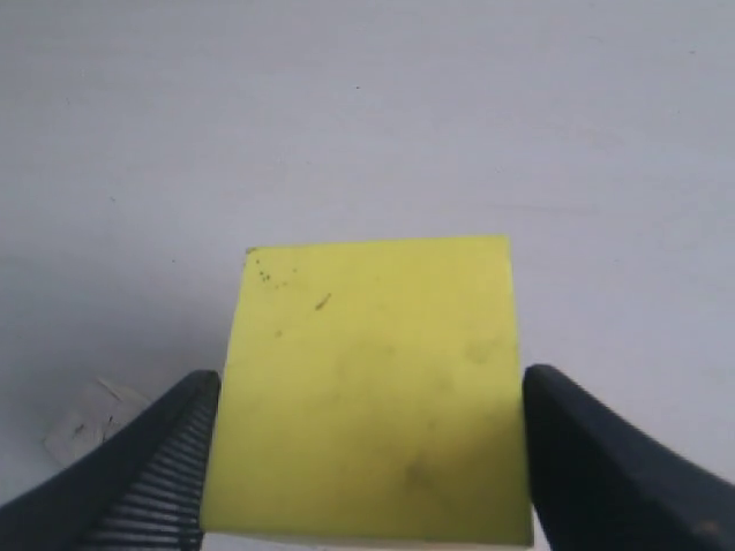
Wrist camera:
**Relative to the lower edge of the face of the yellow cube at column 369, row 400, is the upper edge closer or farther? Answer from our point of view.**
farther

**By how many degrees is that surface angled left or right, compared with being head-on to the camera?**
left by 11°

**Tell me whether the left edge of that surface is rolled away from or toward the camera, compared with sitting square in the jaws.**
away from the camera

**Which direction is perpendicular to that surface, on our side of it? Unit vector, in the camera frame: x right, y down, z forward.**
(-0.19, -0.49, -0.85)

